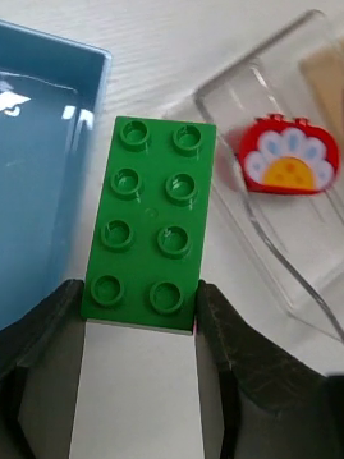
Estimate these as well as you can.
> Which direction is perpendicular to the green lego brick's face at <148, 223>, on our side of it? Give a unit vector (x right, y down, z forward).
[-0.01, -0.36, -0.93]
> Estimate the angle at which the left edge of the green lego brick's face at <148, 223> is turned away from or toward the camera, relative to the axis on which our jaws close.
Away by 1 deg.
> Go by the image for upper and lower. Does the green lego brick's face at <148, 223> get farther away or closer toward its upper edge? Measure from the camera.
Farther away.
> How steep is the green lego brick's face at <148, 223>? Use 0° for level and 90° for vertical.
31 deg.
